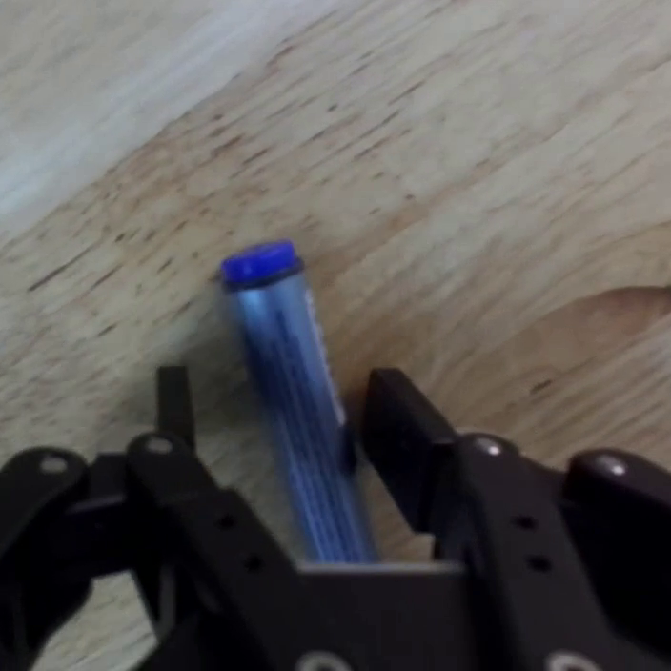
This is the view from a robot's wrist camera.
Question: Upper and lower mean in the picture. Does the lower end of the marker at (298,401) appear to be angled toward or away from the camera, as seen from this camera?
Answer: away

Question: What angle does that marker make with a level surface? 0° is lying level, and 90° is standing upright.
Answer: 2°

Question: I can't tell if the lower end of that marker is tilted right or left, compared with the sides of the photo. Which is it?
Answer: right

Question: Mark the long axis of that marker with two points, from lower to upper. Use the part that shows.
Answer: (343,568) and (255,245)

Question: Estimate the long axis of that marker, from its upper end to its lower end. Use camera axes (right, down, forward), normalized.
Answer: x=0.24, y=0.94, z=0.23

